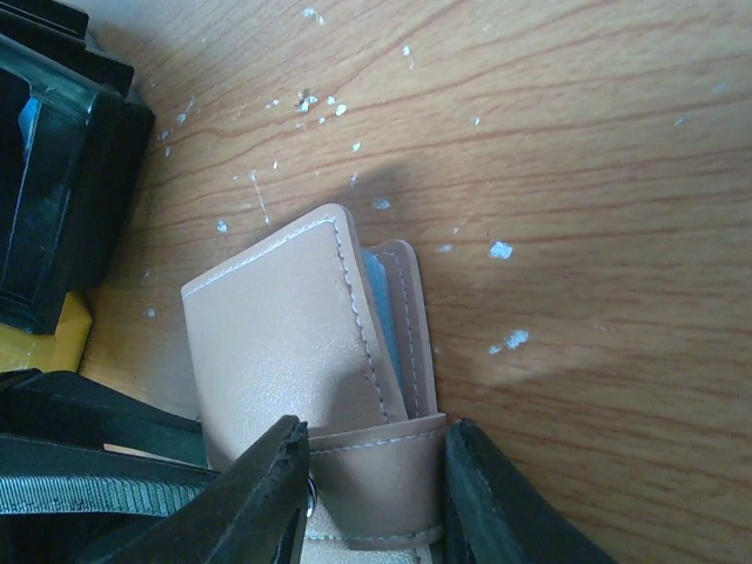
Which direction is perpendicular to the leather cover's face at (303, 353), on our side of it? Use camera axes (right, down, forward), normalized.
[-0.61, 0.01, -0.79]

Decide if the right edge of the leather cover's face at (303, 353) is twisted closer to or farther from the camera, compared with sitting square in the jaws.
Closer.

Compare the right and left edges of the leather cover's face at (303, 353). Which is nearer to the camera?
Right.

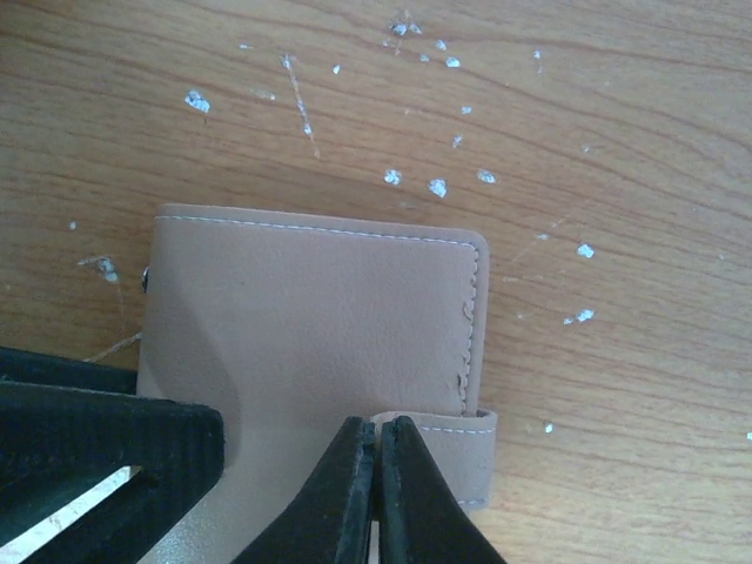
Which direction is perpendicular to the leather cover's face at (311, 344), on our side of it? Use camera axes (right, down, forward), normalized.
[0.11, 0.01, -0.99]

